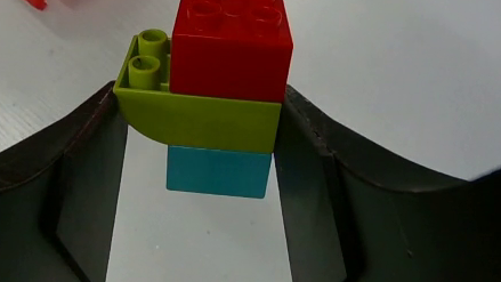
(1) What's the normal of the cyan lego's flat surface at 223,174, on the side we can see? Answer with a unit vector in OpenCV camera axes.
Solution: (0.05, 0.72, -0.70)
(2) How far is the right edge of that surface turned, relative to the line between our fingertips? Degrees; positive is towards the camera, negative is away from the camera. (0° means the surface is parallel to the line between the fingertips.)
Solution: 2
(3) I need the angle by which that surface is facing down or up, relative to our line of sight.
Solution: down by 50 degrees
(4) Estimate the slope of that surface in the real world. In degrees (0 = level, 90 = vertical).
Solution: 39 degrees
